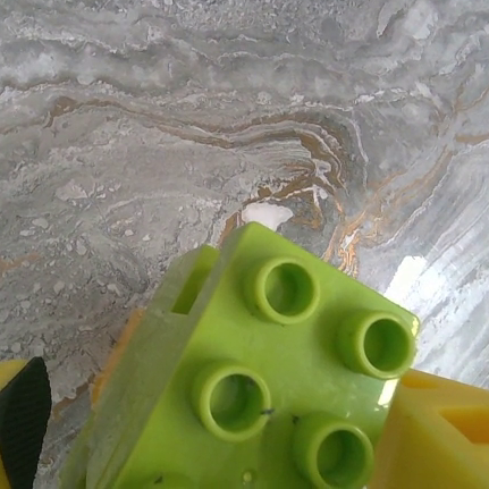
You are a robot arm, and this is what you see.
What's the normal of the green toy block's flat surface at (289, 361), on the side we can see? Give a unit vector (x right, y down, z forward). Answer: [0.24, -0.03, -0.97]
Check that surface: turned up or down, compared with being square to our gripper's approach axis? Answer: Up
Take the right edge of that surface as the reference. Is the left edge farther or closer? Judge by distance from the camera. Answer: Closer
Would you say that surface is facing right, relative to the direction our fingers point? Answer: Yes
